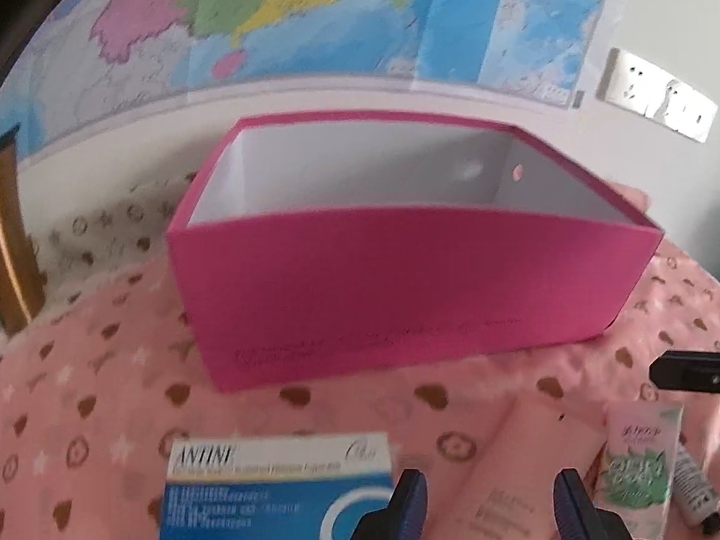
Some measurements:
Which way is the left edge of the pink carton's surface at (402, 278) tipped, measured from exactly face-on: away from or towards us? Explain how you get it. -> Normal (right, down, forward): [0.15, 0.55, -0.82]
Result: Towards us.
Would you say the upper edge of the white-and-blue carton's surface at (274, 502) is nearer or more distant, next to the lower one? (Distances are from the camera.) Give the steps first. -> Normal (right, down, forward): [0.03, -0.85, -0.53]
Result: More distant.
